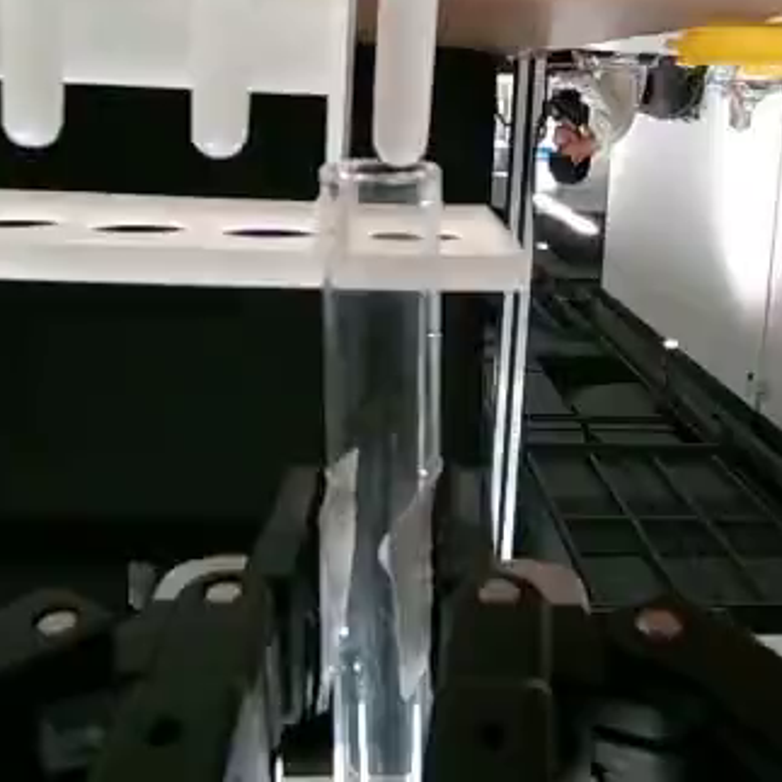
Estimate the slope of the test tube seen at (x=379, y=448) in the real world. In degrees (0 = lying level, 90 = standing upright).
86°
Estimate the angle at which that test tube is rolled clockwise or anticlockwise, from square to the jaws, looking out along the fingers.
1° clockwise
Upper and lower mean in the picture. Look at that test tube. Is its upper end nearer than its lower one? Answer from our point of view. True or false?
true
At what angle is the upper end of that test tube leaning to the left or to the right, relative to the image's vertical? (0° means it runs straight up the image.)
1° to the right
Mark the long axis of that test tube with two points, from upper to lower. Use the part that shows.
(x=383, y=161) and (x=374, y=779)
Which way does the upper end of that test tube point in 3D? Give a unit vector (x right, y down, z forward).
x=0.01, y=-0.97, z=-0.24
